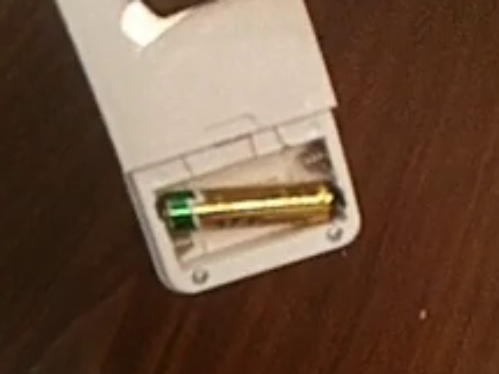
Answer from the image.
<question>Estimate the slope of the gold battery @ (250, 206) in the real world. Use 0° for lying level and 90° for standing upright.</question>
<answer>5°</answer>
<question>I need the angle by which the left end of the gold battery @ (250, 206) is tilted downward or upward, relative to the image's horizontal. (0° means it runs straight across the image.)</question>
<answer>3° down</answer>
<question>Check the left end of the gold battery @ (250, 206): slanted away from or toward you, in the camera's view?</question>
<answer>toward</answer>
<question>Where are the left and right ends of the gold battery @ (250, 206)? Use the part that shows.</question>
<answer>(158, 211) and (342, 202)</answer>
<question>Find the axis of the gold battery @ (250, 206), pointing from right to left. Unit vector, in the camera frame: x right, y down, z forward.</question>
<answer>[-0.98, 0.06, -0.21]</answer>
